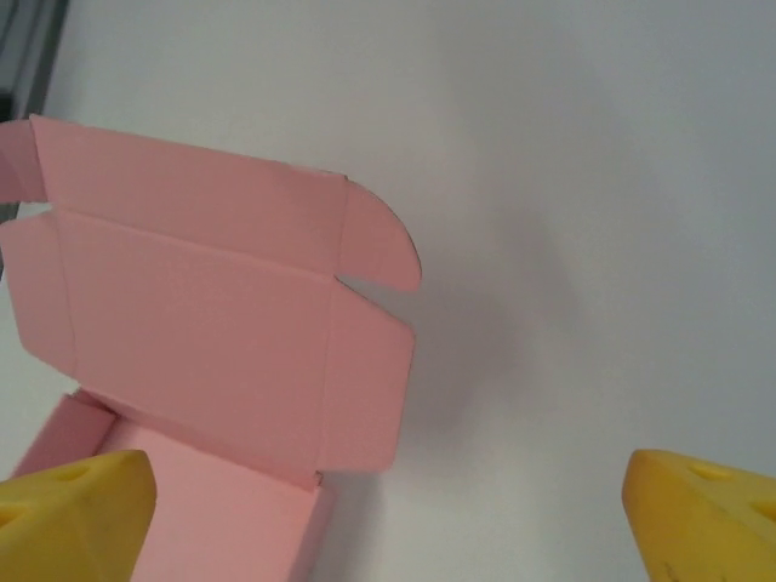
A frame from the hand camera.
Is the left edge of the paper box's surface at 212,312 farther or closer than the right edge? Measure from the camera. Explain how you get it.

Normal (right, down, forward): [-0.36, 0.33, -0.87]
Result: farther

